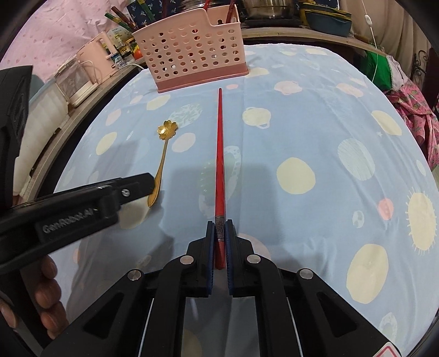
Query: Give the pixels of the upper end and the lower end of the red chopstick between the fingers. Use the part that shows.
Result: (220, 88) and (220, 269)
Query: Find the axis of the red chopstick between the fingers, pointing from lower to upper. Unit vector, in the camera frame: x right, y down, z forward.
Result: (0.00, -0.83, 0.56)
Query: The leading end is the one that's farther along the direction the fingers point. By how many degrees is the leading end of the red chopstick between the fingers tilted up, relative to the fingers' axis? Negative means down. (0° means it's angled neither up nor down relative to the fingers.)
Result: 43
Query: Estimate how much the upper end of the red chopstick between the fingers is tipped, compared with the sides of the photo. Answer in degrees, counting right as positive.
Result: 0
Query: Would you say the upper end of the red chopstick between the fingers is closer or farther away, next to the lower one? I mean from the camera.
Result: farther away
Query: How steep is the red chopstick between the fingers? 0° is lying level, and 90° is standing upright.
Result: 1°
